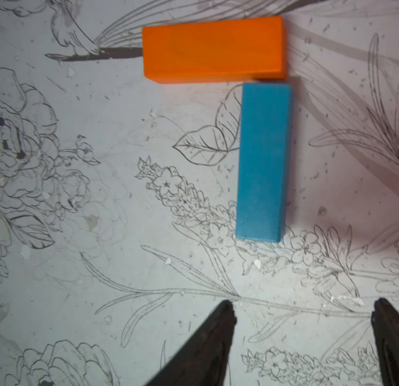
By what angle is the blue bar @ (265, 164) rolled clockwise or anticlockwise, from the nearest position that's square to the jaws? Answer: clockwise by 5 deg
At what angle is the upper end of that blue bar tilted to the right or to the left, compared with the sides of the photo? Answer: to the right by 4 deg
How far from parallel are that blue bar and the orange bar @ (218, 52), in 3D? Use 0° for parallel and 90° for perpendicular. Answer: 85 deg
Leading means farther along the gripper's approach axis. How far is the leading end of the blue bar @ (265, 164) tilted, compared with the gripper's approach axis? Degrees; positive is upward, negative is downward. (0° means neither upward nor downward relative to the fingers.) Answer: 69
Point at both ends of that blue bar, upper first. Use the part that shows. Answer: (270, 82) and (260, 241)
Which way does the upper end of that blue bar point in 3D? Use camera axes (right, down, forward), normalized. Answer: x=0.03, y=-0.99, z=-0.14
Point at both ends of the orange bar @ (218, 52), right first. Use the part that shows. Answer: (286, 47) and (138, 58)
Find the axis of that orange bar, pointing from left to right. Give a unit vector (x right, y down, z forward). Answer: x=0.84, y=0.01, z=-0.54
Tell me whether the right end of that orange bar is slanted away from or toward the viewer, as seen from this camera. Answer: toward the viewer
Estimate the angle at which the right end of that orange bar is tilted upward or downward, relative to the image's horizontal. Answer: upward by 5 deg
